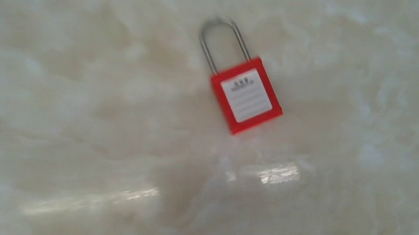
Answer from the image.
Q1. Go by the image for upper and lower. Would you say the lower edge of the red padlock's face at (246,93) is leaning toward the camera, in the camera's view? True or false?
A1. True

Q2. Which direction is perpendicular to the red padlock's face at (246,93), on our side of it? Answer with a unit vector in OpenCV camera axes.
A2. [-0.02, -0.13, -0.99]

